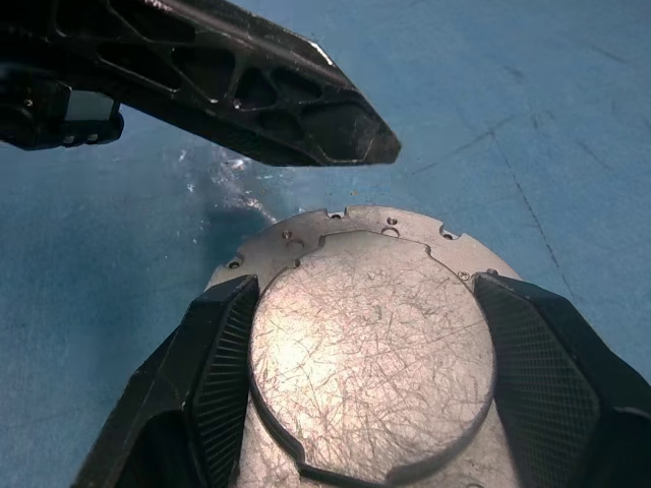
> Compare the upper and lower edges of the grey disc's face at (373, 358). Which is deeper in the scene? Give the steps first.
Normal (right, down, forward): (0.01, -0.64, -0.76)
Result: Upper.
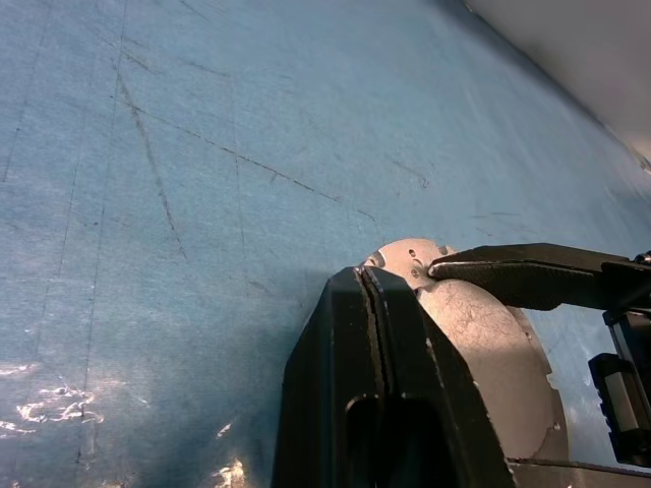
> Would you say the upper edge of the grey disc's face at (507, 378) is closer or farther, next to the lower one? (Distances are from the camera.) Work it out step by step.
Normal (right, down, forward): (0.42, -0.45, -0.79)
Result: Farther.
